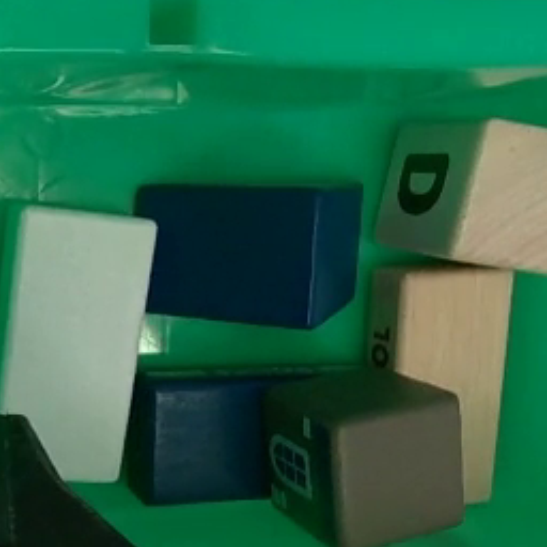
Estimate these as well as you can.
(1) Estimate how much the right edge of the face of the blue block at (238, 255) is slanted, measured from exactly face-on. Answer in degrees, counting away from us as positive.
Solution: -26
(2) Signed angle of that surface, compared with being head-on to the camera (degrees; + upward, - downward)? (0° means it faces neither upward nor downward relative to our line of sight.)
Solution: -6
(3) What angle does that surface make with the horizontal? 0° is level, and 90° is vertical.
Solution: 51 degrees
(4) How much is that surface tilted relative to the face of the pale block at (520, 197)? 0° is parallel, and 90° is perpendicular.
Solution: 47 degrees
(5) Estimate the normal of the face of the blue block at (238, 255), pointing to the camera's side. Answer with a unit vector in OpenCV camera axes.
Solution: (-0.40, 0.10, -0.91)
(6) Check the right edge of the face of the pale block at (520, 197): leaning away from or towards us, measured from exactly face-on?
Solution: away
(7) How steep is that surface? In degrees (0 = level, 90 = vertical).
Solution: 7 degrees
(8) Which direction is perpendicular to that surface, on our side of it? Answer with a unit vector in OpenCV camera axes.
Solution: (0.40, 0.21, -0.89)
